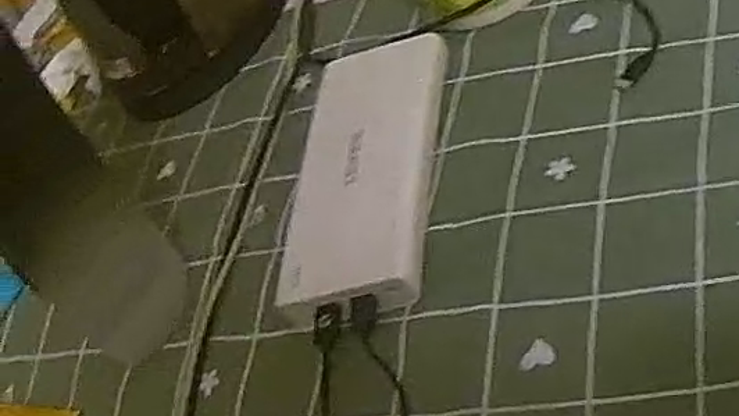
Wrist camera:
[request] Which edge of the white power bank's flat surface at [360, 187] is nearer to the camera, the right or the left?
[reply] The right edge
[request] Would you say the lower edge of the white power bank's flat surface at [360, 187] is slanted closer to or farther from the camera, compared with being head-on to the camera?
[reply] Closer to the camera
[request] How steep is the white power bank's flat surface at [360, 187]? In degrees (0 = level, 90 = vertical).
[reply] 1°
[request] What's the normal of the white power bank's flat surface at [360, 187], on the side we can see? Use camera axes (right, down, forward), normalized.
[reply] x=-0.46, y=-0.60, z=-0.66
